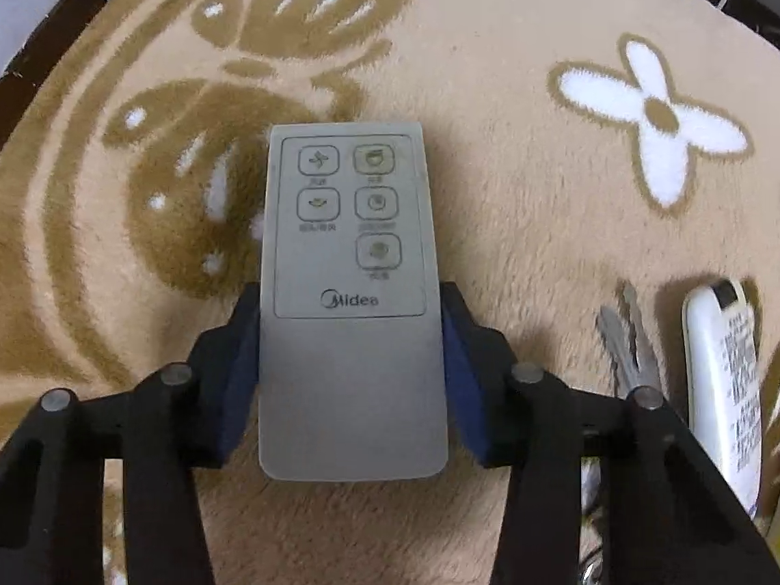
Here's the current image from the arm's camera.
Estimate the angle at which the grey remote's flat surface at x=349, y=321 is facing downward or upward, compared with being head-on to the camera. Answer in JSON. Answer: {"direction": "up", "degrees": 6}
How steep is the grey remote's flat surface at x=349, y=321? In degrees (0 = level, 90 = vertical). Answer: 5 deg
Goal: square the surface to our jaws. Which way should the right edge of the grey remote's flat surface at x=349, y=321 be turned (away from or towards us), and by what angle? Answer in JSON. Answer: {"turn": "away", "degrees": 3}
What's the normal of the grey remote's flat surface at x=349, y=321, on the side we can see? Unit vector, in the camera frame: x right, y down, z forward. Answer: [0.05, -0.17, -0.98]
